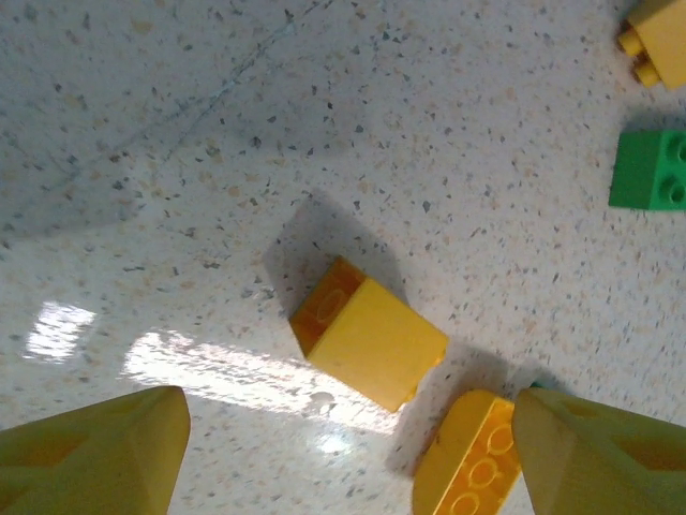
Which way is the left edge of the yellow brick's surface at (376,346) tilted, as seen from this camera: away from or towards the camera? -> Towards
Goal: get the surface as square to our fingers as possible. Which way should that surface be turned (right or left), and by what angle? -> Turn it 16° left
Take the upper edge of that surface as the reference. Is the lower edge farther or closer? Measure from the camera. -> Farther
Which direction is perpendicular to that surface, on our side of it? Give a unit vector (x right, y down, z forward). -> [0.26, 0.21, -0.94]
